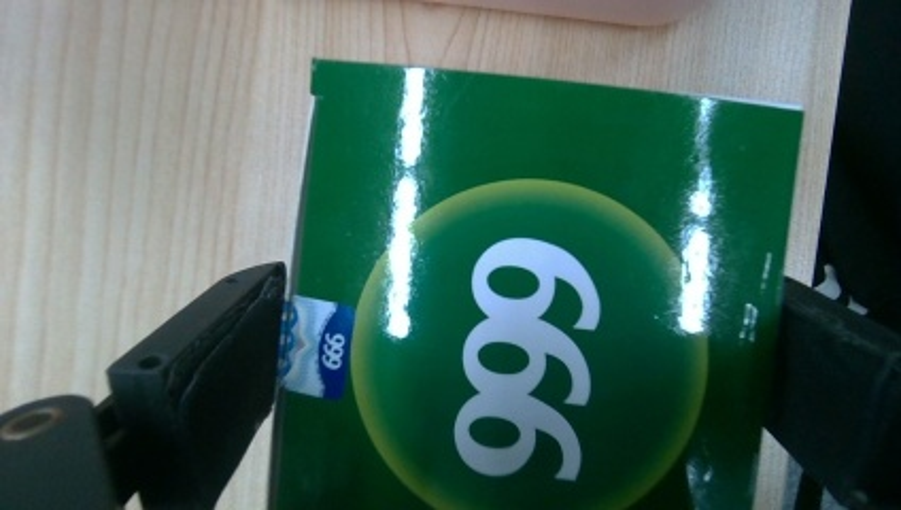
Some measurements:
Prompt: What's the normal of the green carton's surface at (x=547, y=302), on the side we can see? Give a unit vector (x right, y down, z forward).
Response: [-0.03, 0.01, -1.00]

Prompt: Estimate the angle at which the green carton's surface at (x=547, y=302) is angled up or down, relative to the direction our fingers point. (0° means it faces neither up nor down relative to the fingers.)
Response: Up by 18 deg

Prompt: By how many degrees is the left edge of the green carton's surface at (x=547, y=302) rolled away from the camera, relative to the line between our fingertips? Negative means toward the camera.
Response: 2

